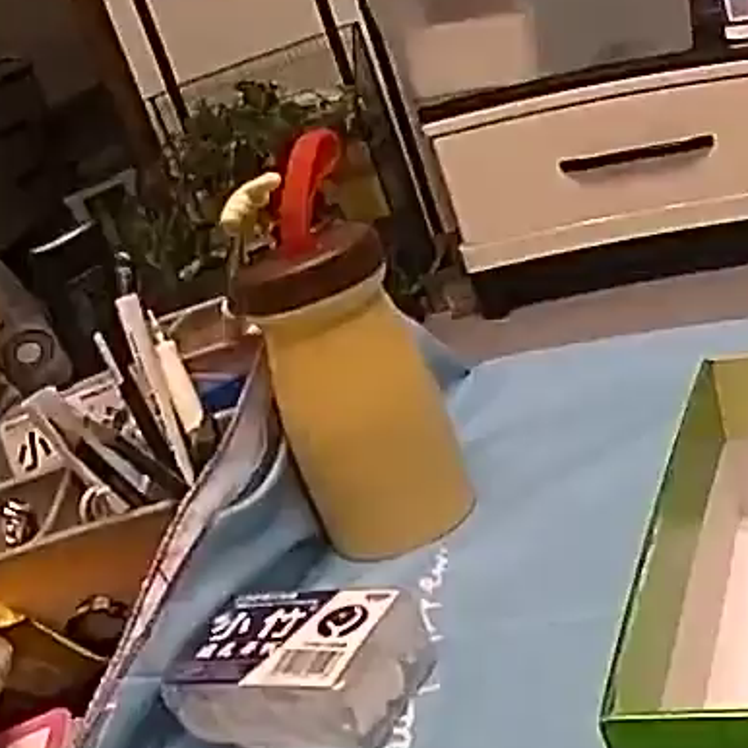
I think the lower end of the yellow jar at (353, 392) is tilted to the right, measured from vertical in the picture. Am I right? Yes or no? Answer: yes
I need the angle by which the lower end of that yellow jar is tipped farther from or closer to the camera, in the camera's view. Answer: 18° farther
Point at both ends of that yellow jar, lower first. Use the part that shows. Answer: (413, 549) and (295, 236)
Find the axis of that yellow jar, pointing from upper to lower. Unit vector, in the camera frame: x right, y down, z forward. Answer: [0.33, 0.89, 0.30]
